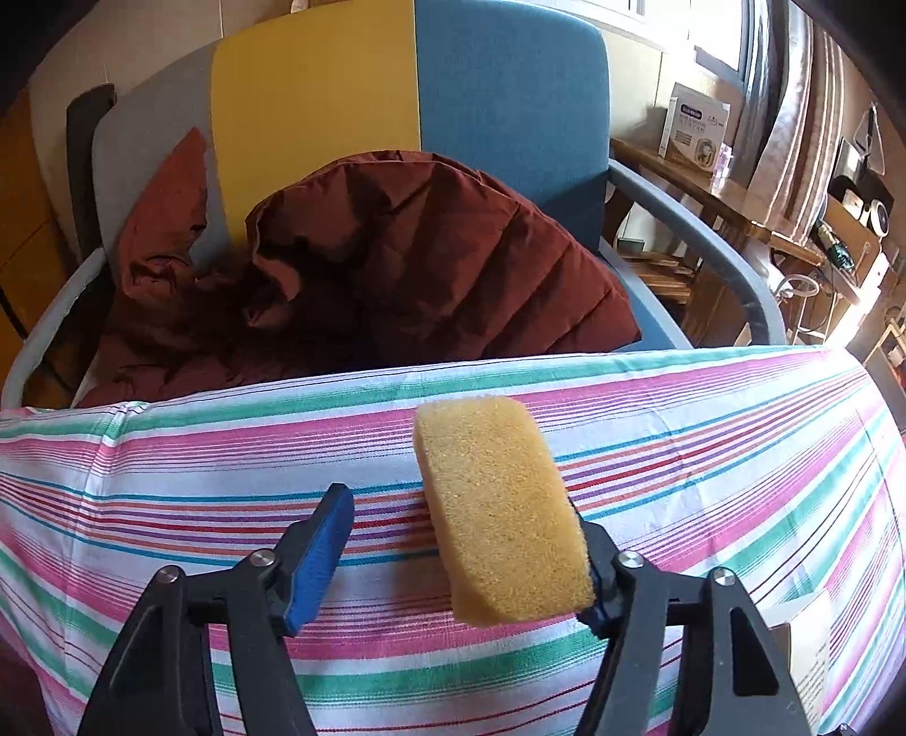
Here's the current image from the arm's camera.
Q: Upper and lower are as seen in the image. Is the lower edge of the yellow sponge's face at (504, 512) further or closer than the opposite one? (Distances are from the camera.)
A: Closer.
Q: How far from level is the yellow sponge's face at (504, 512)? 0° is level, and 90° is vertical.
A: 3 degrees.
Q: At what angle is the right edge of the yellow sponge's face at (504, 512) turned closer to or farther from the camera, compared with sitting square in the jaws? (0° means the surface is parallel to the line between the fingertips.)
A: 2 degrees closer to the camera.
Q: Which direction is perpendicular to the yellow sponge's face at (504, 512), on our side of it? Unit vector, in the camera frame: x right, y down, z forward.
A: (0.00, -0.70, -0.71)
